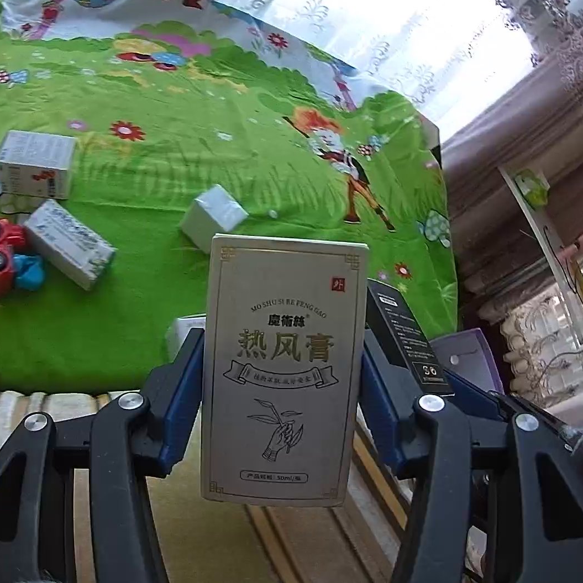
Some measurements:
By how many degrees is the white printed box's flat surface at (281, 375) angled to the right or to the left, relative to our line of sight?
1° to the right

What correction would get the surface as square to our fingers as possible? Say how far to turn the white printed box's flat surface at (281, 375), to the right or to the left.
0°

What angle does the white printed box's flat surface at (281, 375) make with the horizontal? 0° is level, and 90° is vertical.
39°

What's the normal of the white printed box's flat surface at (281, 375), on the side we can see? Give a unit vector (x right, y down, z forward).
(0.05, -0.02, -1.00)

